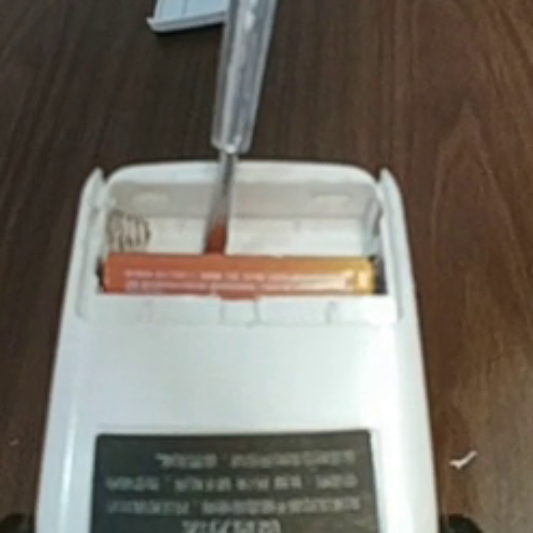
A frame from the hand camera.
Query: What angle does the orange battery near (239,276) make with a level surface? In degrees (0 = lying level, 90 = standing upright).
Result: 13°
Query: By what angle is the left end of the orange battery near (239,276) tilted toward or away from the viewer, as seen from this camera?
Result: Away from the viewer by 2°
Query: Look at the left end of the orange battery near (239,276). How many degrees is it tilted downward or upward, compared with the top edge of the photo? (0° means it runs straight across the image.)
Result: Upward by 1°
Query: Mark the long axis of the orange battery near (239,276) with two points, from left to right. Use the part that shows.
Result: (104,273) and (374,277)
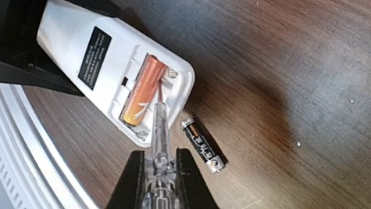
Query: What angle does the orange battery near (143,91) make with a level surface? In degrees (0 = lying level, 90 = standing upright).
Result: 12°
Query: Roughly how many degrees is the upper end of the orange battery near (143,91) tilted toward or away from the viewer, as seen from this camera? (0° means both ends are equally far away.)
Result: Toward the viewer by 26°
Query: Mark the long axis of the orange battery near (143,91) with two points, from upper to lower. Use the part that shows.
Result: (158,58) and (128,124)
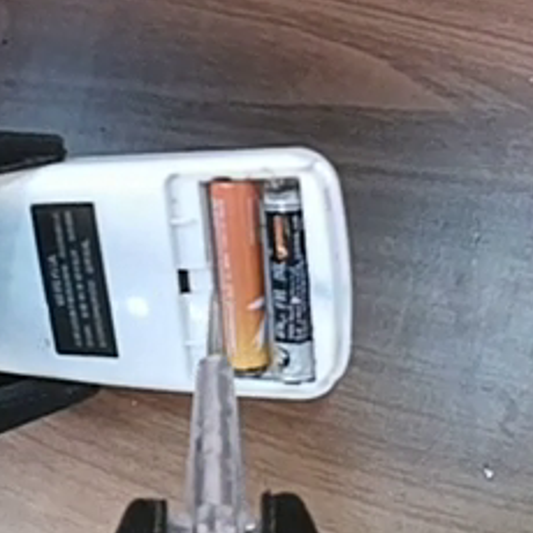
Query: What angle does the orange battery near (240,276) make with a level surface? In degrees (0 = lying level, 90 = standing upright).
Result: 27°
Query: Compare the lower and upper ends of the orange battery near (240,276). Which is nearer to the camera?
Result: The upper end
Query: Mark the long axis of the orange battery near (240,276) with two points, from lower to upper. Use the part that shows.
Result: (250,372) and (230,180)
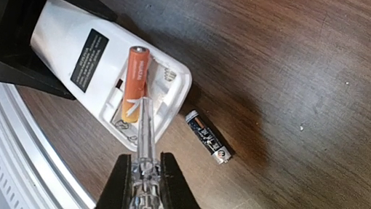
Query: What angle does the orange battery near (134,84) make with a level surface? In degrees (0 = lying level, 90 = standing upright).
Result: 20°
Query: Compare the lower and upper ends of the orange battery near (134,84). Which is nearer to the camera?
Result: The upper end
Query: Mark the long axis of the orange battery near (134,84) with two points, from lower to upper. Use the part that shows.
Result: (128,122) and (140,46)
